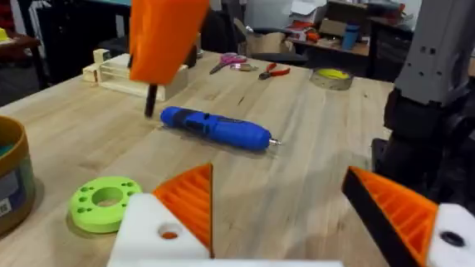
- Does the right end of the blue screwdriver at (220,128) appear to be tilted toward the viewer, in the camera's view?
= Yes
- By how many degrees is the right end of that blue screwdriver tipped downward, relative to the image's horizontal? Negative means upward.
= 14
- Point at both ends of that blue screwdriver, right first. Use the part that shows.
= (281,144) and (161,113)
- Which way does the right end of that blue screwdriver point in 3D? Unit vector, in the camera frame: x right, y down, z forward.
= (0.93, 0.24, -0.29)
